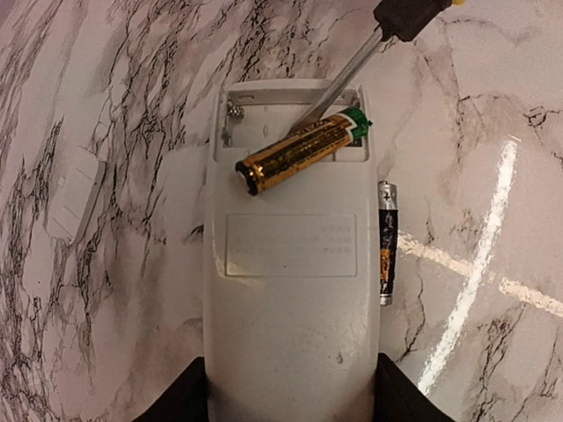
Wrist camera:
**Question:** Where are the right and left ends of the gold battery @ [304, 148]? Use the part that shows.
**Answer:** [366, 115] and [243, 184]

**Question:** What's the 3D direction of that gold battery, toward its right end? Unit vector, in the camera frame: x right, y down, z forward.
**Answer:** [0.82, -0.52, 0.23]

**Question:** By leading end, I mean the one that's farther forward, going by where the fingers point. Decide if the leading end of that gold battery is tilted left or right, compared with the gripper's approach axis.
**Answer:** right

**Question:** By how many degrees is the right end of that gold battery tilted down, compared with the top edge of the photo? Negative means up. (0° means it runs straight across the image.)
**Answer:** -29

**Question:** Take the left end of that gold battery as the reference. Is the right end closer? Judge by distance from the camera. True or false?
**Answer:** false

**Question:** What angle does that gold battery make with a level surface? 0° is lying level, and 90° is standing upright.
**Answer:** 22°

